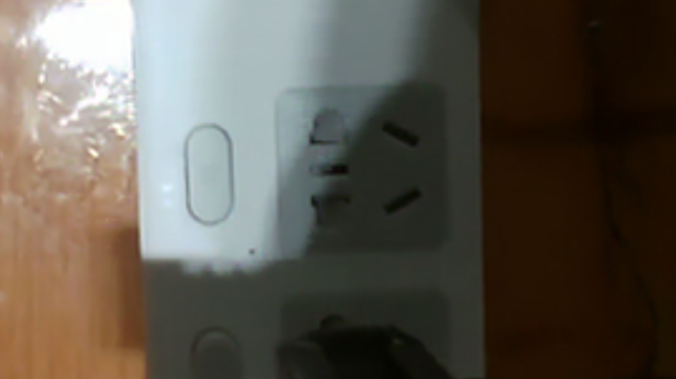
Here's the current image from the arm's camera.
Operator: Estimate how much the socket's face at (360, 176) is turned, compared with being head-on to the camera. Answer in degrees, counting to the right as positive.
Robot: 9
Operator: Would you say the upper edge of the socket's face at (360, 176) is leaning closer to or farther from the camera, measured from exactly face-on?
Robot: Closer to the camera.
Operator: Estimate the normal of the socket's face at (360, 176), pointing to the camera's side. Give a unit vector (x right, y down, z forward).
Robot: [0.13, 0.16, -0.98]
